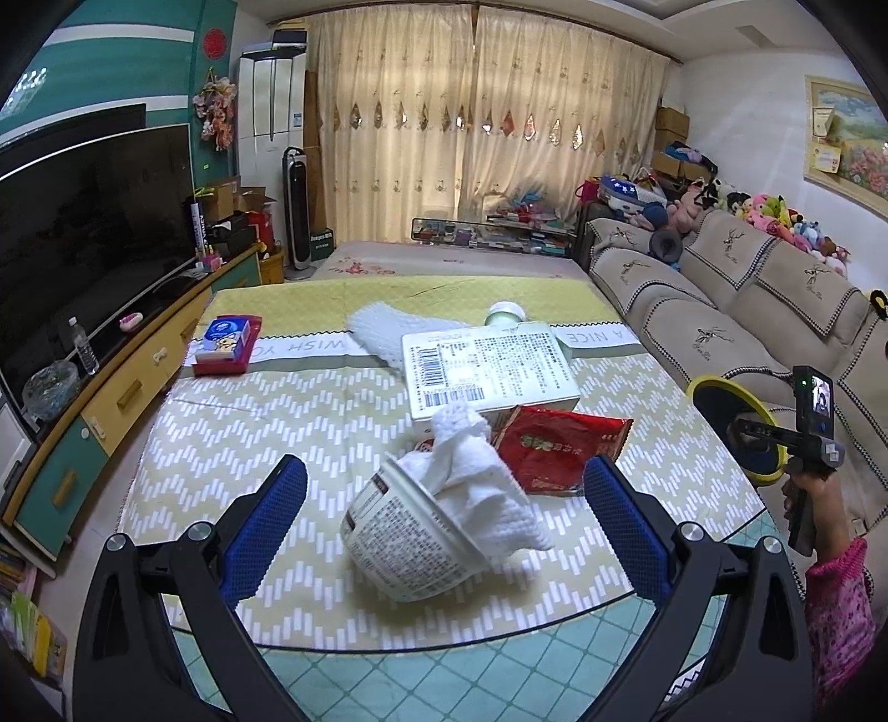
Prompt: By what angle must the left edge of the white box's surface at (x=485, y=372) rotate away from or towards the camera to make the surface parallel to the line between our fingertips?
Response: turn it away from the camera by 1°

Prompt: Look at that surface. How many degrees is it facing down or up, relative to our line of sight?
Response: up by 38°

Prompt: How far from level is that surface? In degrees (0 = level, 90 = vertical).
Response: 14°

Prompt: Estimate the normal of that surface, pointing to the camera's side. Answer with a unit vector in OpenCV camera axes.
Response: x=0.03, y=-0.63, z=-0.77

